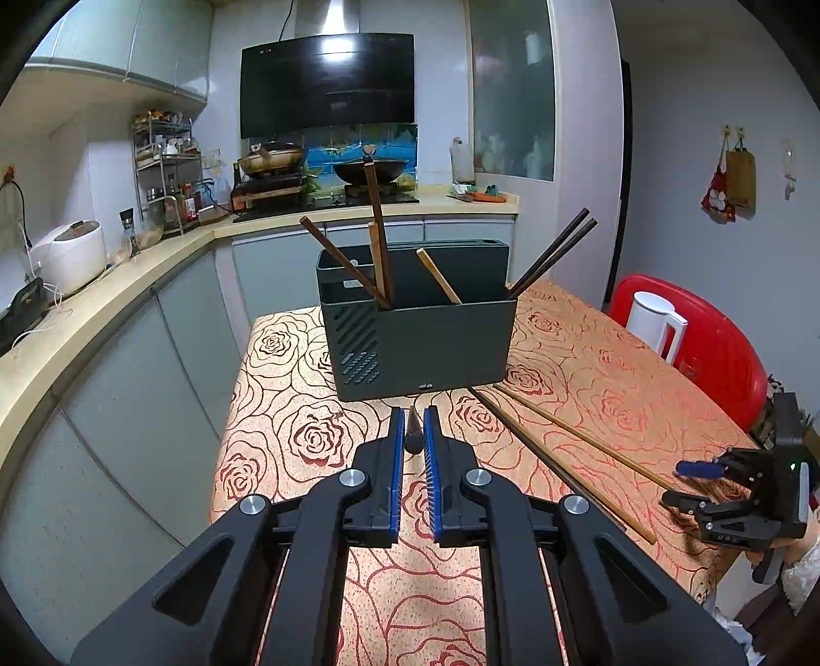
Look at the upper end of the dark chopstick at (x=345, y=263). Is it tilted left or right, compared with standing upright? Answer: Left
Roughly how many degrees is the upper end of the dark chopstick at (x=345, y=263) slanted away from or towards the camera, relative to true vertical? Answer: Towards by 22°
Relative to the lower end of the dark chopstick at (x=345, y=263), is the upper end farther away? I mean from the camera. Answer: No
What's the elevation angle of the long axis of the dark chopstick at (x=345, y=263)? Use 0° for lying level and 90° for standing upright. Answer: 52°
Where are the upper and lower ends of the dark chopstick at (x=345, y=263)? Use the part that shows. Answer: (x=301, y=218) and (x=390, y=308)
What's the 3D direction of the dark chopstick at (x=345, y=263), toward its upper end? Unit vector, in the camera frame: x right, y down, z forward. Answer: [-0.47, -0.47, -0.75]
